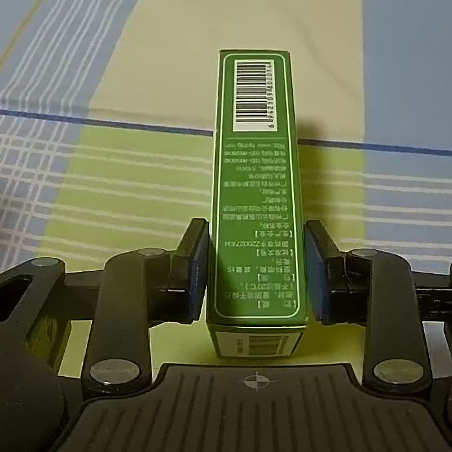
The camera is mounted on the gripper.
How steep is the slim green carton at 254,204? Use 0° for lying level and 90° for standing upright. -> 0°.
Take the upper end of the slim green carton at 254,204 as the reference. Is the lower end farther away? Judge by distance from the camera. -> No.
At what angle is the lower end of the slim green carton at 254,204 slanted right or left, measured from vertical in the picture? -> 0°.
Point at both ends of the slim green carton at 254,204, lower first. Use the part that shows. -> 255,357 and 254,50
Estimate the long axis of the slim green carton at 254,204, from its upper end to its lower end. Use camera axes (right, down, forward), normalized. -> (-0.03, 0.91, -0.41)
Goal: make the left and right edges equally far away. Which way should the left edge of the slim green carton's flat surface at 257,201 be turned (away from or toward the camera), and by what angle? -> 0°.
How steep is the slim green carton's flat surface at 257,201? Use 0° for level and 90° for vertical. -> 1°.
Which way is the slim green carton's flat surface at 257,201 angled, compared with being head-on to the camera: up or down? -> Up.
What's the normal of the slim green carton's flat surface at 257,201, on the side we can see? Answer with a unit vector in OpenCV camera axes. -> (-0.06, -0.42, -0.91)
